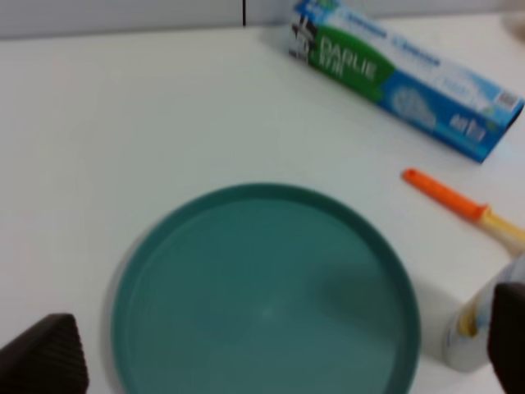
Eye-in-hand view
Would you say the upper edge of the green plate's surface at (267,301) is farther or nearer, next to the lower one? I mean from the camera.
Farther.

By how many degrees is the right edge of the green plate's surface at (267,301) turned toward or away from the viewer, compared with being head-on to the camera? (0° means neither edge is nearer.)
Away by 3 degrees.

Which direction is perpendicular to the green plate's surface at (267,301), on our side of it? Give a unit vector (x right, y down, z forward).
x=0.04, y=-0.58, z=-0.81

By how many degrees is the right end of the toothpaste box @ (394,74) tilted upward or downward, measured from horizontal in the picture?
Down by 28 degrees.

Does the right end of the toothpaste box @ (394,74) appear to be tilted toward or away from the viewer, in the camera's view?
Toward.

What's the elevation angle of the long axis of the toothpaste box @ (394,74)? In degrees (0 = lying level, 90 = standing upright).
0 degrees.

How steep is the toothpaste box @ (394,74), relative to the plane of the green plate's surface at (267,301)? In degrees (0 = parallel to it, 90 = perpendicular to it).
0 degrees.

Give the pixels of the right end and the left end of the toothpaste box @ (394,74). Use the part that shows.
(505,134) and (289,17)

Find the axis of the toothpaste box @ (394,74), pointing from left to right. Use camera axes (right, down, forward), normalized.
x=0.75, y=0.55, z=-0.36

